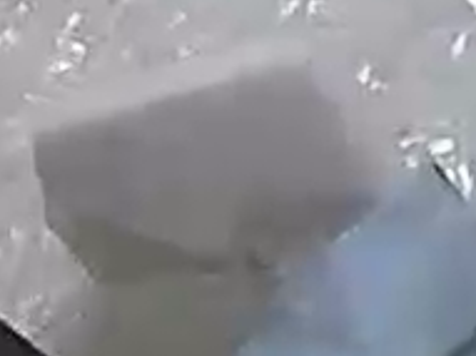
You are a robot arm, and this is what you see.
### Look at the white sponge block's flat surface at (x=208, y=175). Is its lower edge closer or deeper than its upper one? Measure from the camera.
deeper

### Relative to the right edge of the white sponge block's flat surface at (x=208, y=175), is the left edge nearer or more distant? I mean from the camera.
more distant

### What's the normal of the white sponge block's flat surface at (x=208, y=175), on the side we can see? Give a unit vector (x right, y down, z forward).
[-0.27, 0.70, -0.66]

